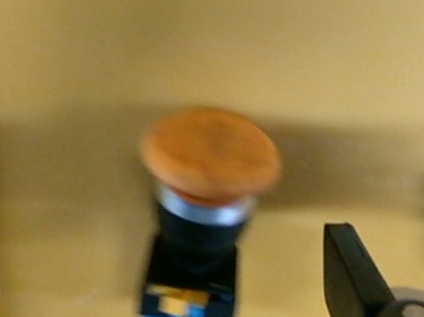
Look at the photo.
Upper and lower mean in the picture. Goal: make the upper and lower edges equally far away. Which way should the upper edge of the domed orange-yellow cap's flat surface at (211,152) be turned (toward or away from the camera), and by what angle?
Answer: Turn it 45 deg toward the camera.
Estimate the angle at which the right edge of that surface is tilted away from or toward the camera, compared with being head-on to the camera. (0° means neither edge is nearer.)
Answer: 9 deg away from the camera.
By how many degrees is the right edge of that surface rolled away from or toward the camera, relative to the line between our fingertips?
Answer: 6 deg away from the camera.
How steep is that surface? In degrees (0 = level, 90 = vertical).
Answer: 79 deg.
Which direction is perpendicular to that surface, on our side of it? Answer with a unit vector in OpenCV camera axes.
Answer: (0.11, -0.70, -0.71)
